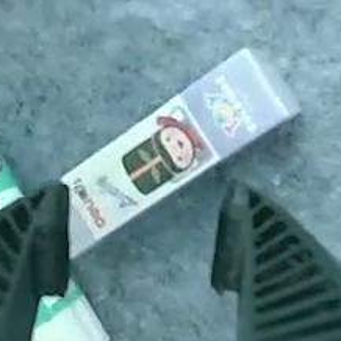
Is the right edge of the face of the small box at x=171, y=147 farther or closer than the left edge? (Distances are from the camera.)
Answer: Closer
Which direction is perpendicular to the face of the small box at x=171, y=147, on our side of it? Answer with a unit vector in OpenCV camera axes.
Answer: x=-0.36, y=0.10, z=-0.93
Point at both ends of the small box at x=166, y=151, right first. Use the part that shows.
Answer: x=277, y=73 and x=55, y=230
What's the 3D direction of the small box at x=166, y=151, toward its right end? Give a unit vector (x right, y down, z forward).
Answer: x=0.77, y=-0.53, z=-0.36
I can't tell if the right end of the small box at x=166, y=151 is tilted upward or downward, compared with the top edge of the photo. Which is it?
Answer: Up
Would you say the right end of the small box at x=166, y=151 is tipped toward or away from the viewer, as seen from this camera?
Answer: Toward
